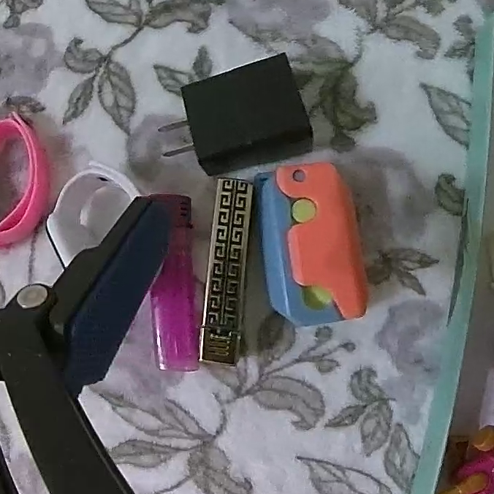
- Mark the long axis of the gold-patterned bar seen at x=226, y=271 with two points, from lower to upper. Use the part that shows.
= x=219, y=364 and x=236, y=178
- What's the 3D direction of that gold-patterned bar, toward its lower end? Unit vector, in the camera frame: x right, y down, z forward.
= [-0.11, 0.99, -0.06]
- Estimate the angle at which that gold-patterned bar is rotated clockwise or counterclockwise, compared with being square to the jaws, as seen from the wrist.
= Clockwise by 4 degrees.
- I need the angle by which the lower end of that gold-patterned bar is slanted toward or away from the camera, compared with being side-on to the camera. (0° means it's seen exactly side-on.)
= 0 degrees.
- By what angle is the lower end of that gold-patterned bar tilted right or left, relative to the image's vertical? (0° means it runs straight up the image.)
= Left by 5 degrees.
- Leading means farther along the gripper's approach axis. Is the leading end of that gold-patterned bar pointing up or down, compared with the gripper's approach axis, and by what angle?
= Up by 49 degrees.
